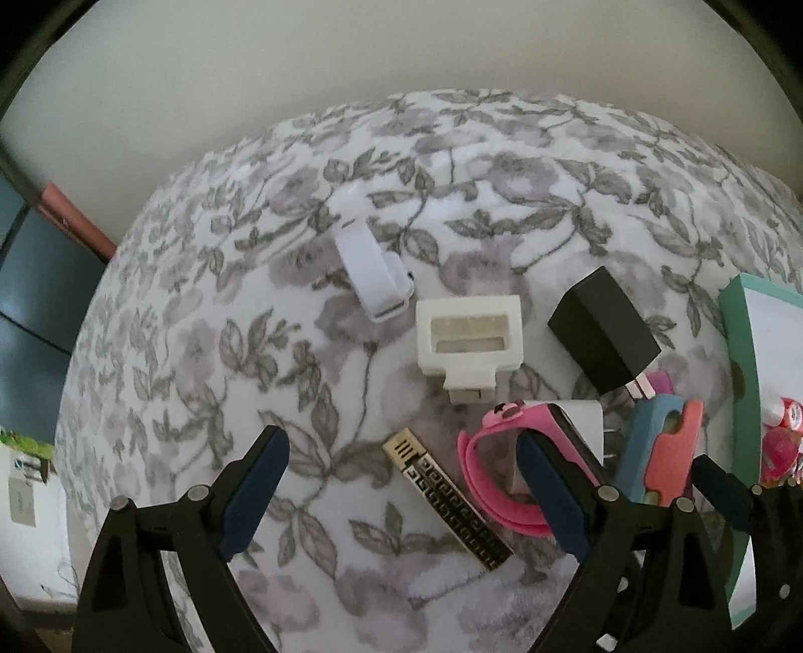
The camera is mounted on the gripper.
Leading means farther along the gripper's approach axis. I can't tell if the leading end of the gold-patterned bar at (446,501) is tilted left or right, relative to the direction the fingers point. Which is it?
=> Left
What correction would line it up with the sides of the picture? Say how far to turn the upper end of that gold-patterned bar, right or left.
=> Turn it 39 degrees right
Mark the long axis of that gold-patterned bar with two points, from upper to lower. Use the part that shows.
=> (394,434) and (501,564)
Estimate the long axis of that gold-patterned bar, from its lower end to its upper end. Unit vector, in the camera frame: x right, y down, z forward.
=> (-0.59, -0.66, 0.47)
